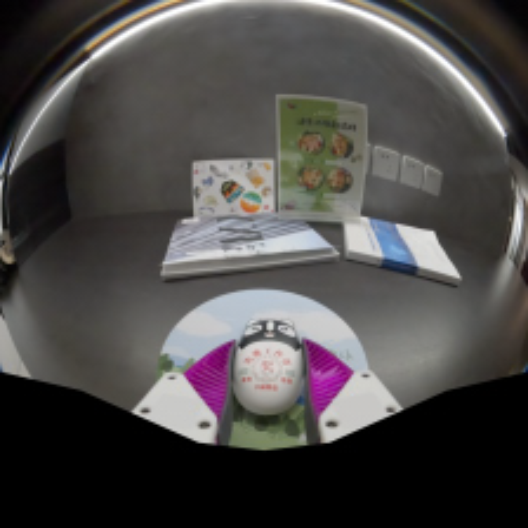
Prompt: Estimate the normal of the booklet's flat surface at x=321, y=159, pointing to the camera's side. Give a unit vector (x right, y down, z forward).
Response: (-0.09, 0.53, -0.84)

